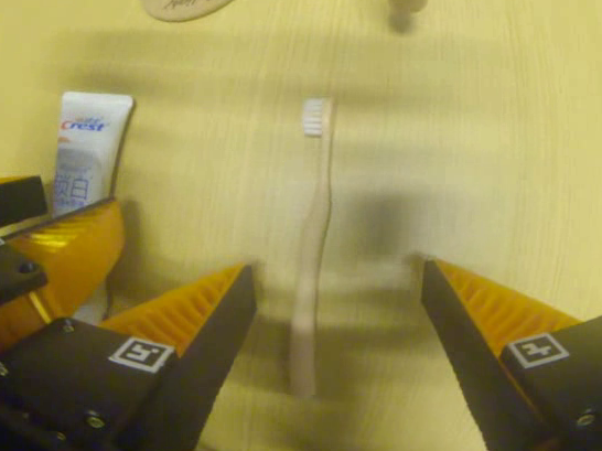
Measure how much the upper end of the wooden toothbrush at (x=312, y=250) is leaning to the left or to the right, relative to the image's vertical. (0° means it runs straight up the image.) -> To the right by 7 deg
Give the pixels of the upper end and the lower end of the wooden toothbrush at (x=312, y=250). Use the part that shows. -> (x=331, y=99) and (x=296, y=397)
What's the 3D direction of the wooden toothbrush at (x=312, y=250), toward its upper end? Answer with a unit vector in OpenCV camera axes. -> (0.11, -0.99, -0.03)
